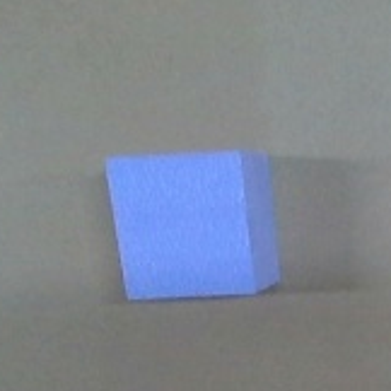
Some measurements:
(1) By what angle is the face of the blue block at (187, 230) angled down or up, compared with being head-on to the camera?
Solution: Down by 5 degrees.
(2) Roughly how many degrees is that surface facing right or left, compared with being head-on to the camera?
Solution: Left by 17 degrees.
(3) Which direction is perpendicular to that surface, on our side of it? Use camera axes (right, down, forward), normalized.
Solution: x=-0.28, y=0.04, z=-0.96
